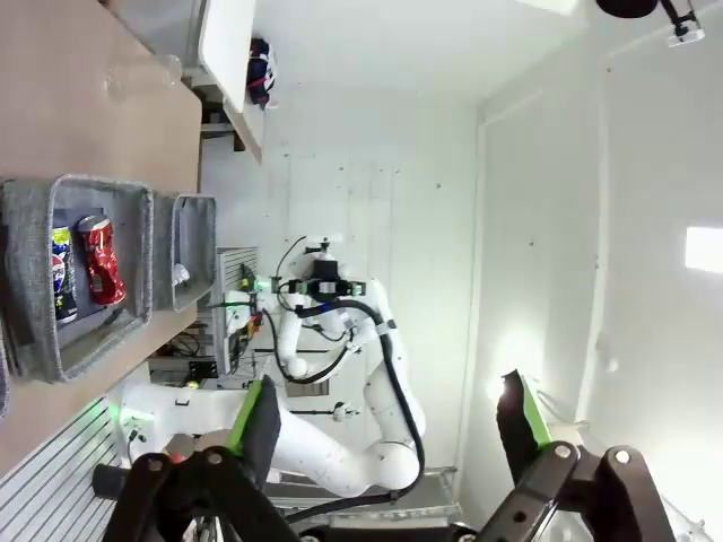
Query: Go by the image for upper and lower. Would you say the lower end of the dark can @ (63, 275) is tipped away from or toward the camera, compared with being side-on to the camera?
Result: Away from the camera.
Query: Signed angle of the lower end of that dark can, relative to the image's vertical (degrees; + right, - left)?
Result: 4
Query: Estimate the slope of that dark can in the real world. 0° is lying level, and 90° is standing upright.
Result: 3 deg.
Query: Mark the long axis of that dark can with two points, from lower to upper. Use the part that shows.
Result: (68, 322) and (61, 227)
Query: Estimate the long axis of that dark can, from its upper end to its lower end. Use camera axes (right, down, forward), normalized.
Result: (-0.09, 0.97, 0.21)
